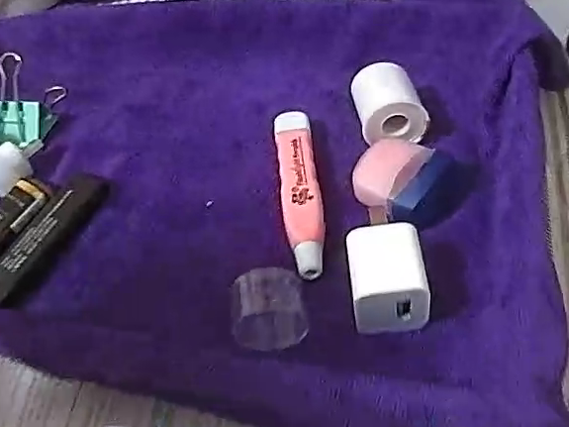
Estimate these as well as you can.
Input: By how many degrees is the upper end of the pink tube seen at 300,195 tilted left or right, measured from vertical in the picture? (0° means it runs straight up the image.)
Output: 8° left
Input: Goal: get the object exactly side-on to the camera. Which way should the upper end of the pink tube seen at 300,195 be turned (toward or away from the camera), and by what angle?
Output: turn it 41° toward the camera
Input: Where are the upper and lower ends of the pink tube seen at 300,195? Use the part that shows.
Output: 289,111 and 311,280
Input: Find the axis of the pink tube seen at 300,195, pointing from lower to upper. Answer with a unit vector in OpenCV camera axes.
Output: [-0.08, -0.77, 0.63]
